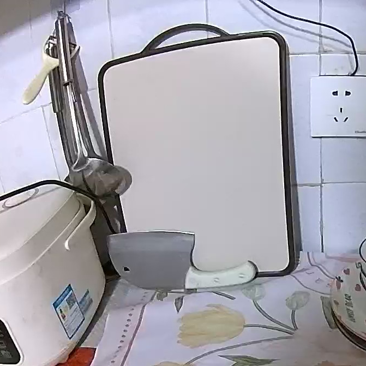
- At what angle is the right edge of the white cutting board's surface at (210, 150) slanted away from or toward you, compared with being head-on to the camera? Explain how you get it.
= Normal (right, down, forward): (-0.33, 0.28, -0.90)
Result: 16° toward
